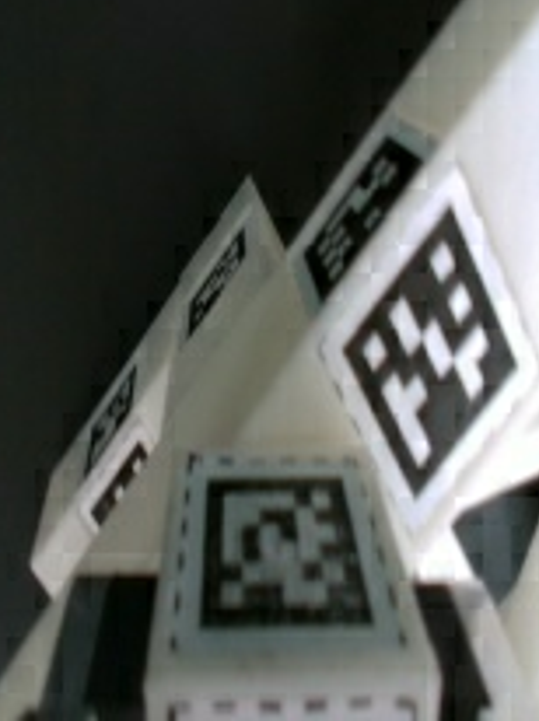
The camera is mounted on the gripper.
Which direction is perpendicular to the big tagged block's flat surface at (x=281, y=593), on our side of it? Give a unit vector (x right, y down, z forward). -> [0.01, -0.94, -0.35]
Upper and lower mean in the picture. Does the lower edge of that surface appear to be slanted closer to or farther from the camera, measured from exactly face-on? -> Closer
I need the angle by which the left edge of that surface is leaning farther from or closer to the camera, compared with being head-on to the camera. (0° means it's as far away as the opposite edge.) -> 3° closer
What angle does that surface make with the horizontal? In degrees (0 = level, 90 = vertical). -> 90°
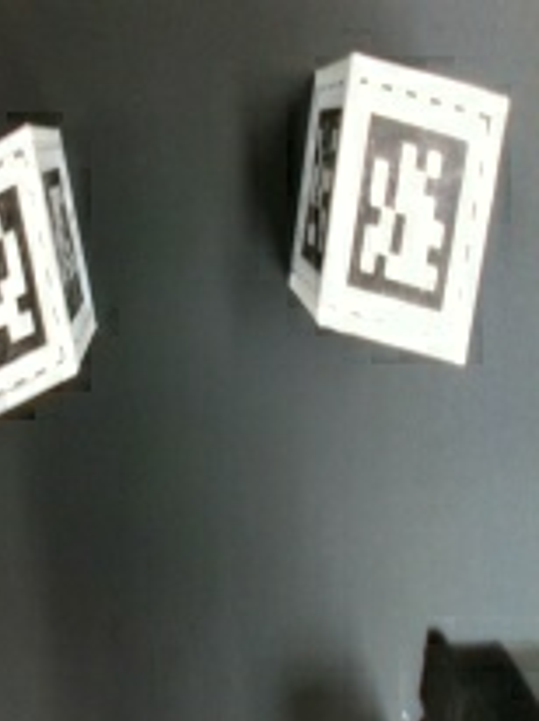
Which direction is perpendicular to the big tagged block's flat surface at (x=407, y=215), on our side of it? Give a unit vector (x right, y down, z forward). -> [0.16, 0.20, -0.97]
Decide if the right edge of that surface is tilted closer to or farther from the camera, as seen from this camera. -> Farther
